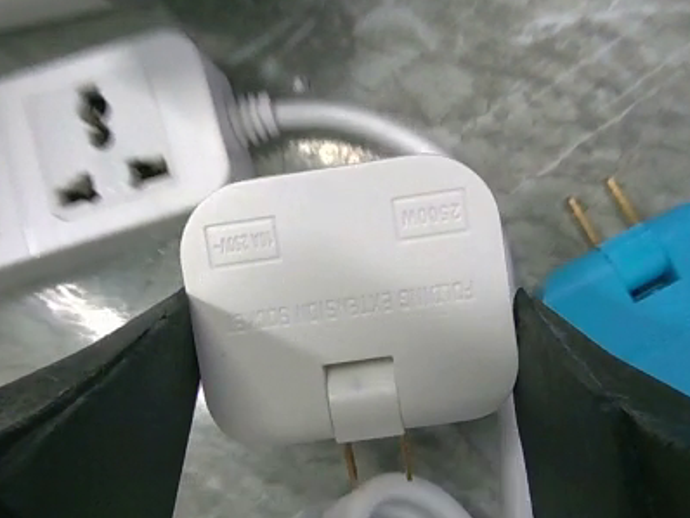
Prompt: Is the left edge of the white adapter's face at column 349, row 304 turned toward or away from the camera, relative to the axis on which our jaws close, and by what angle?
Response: 2° away

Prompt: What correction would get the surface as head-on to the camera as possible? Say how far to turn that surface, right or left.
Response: turn it 5° right

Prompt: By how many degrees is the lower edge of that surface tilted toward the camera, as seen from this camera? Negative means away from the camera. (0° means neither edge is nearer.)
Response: -8

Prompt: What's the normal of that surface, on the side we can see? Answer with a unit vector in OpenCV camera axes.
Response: [-0.09, 0.07, -0.99]

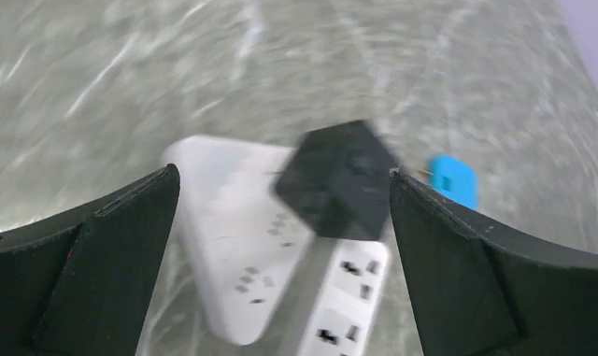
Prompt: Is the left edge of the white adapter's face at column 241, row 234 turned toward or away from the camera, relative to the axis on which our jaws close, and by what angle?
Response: 35° toward

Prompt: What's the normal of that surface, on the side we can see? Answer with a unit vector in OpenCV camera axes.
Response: [0.57, -0.09, -0.82]

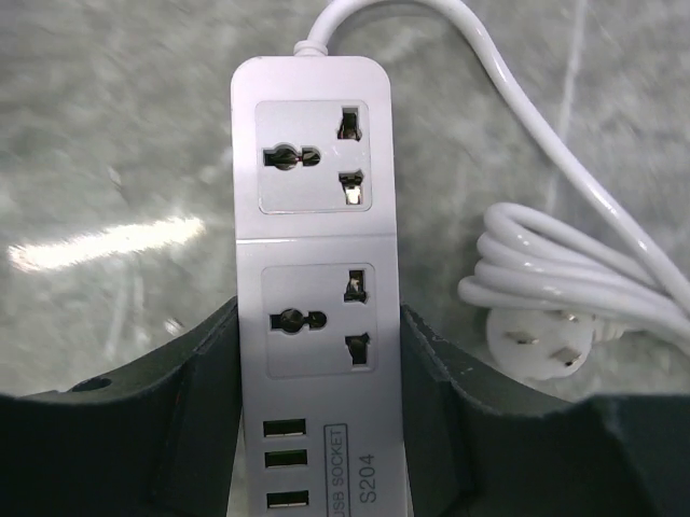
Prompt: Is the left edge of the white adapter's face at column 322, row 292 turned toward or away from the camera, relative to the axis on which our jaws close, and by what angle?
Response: 9° toward

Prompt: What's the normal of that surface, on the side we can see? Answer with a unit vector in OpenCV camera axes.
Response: [0.15, -0.02, -0.99]

